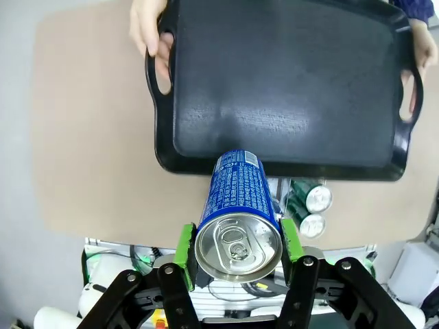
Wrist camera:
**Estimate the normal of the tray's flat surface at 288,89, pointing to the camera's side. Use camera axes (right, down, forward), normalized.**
(0.01, 0.22, -0.98)

